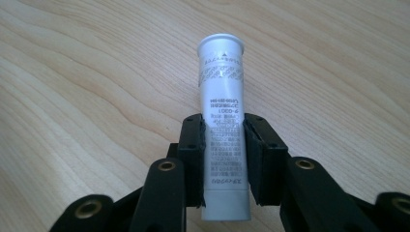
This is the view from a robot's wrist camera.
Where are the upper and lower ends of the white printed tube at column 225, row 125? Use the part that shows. column 221, row 33 and column 228, row 220
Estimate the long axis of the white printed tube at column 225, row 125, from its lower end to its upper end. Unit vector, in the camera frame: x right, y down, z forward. [-0.01, -0.96, 0.27]
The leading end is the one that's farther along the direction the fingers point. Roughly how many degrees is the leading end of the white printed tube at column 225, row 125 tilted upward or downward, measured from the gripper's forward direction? Upward by 56 degrees.
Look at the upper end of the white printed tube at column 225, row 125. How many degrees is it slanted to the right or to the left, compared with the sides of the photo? To the left by 2 degrees.
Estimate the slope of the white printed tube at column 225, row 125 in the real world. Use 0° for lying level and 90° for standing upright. 8 degrees.
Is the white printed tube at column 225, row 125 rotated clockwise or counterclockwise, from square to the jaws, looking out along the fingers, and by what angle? Counterclockwise by 1 degree.
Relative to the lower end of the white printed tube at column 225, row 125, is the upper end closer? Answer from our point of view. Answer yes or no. No.
